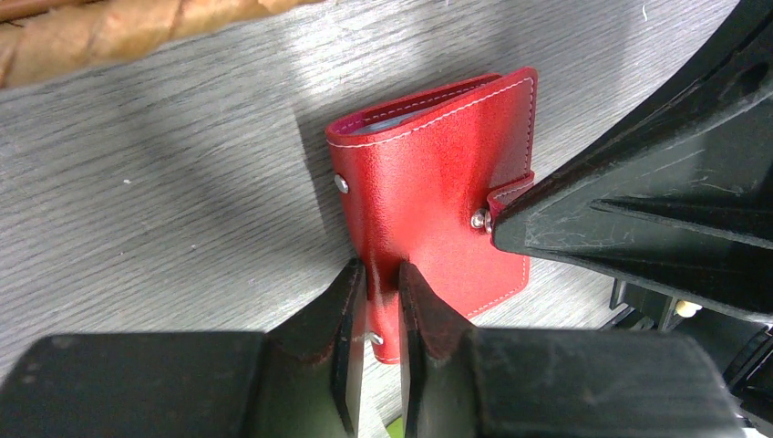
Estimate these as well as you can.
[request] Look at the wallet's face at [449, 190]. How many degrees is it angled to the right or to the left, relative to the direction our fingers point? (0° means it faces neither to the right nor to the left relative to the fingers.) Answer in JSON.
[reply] {"direction": "right", "degrees": 31}
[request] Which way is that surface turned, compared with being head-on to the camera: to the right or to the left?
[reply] right
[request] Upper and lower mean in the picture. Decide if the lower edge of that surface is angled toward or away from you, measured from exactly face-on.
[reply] away
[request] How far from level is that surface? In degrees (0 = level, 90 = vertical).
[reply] 1°
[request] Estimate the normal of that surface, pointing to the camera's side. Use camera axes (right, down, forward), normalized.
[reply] x=0.49, y=0.44, z=-0.75
